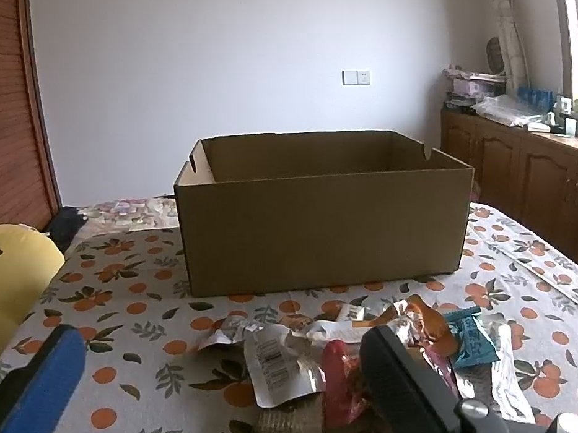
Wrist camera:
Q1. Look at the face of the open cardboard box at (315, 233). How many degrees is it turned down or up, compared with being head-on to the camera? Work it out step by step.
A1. Normal (right, down, forward): [0.14, 0.41, -0.90]
Result: Down by 27°.

